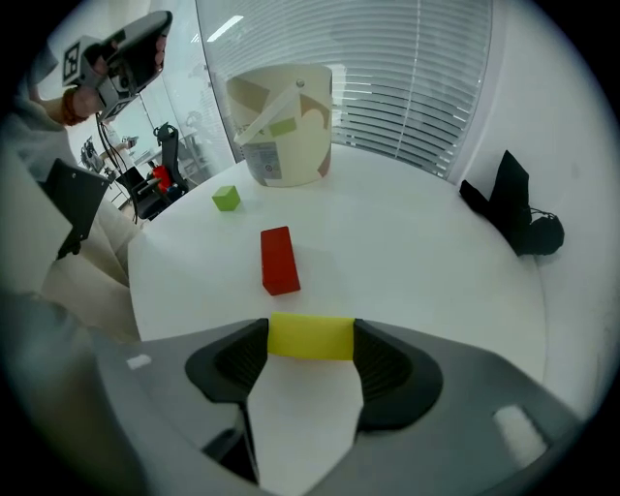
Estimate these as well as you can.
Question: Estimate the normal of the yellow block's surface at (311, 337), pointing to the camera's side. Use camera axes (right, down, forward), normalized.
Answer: (-0.05, -0.39, -0.92)

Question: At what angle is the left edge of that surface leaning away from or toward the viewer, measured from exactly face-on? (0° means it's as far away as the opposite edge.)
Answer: away from the viewer by 2°

